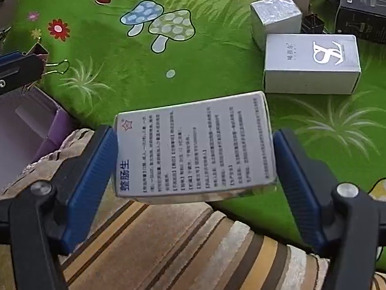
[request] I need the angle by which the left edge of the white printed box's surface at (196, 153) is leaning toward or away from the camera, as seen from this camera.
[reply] Away by 11 degrees.
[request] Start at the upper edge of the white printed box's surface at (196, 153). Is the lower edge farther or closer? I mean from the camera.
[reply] Closer.
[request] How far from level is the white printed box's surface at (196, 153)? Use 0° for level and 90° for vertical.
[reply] 6 degrees.
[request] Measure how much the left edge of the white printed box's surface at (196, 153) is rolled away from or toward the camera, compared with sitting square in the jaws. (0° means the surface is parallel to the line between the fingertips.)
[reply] Away by 11 degrees.
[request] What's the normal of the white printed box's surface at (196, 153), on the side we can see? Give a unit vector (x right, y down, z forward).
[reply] [-0.19, -0.28, -0.94]
